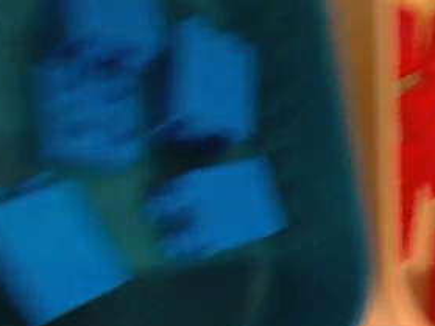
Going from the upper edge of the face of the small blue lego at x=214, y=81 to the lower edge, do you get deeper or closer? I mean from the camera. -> Closer.
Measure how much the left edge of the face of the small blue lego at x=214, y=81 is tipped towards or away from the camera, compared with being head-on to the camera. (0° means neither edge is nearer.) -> Towards by 33 degrees.
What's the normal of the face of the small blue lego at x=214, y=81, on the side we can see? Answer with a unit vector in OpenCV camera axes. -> x=0.50, y=-0.28, z=-0.82
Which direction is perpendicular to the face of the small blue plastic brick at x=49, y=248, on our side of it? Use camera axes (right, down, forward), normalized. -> x=0.50, y=-0.27, z=-0.82
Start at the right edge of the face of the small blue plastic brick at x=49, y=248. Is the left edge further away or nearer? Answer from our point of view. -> Nearer.
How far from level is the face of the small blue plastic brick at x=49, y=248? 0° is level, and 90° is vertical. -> 1 degree.
